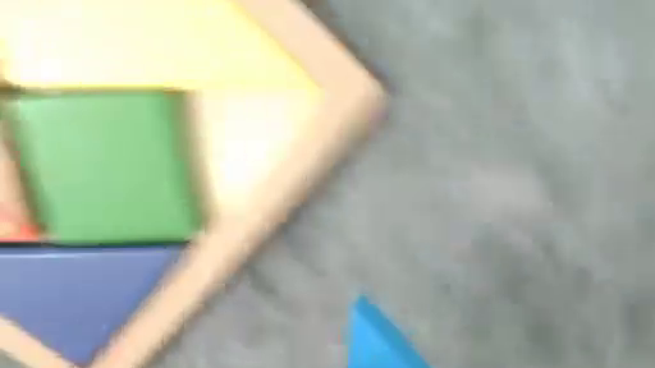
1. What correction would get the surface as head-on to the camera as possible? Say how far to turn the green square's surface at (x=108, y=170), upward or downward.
turn it up by 11°
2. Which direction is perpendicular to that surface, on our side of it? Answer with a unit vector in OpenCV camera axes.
(0.01, 0.19, -0.98)
